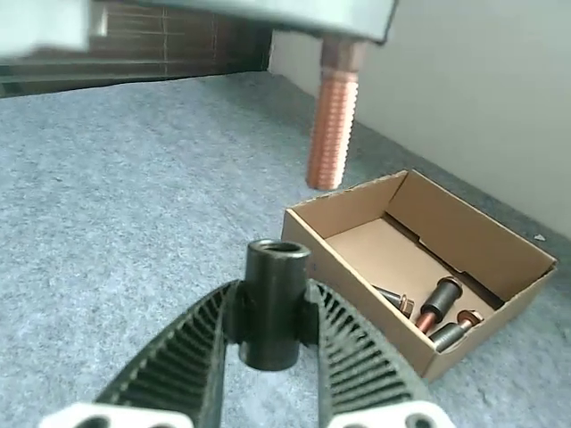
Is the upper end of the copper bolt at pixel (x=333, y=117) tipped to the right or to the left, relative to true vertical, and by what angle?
3° to the left.

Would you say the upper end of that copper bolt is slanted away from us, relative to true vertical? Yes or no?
Yes.

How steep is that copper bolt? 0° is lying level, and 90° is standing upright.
65°.

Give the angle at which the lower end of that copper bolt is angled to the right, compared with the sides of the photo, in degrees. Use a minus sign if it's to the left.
-9

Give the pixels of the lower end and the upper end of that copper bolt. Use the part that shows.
(x=322, y=190) and (x=345, y=38)

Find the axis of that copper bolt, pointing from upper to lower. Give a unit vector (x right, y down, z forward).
[-0.13, 0.97, 0.20]

